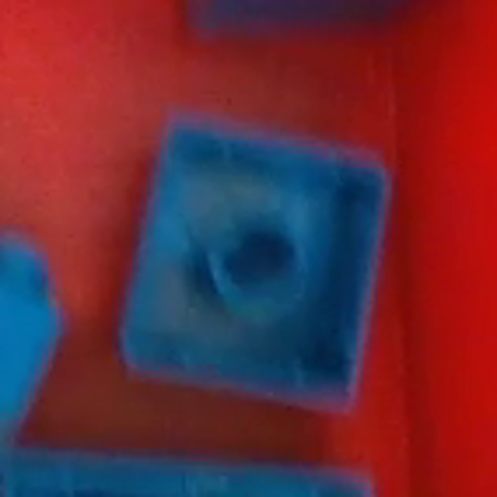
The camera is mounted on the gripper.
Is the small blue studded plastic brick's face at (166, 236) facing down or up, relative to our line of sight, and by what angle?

4° down

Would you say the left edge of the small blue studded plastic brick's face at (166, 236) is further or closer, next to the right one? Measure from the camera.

closer

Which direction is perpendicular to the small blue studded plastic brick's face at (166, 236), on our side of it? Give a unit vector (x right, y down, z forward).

x=0.20, y=0.07, z=-0.98

